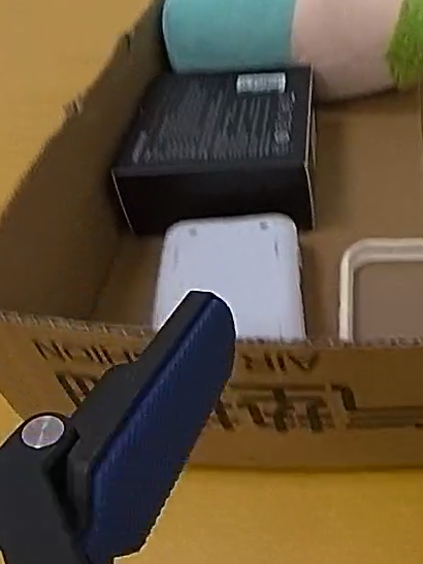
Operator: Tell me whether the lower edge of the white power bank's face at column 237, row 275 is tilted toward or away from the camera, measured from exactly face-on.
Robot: toward the camera
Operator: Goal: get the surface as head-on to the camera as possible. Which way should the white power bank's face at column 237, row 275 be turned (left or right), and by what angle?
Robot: turn it 15 deg right
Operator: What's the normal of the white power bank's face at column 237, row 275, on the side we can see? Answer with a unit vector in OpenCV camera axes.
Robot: (-0.22, -0.65, -0.73)
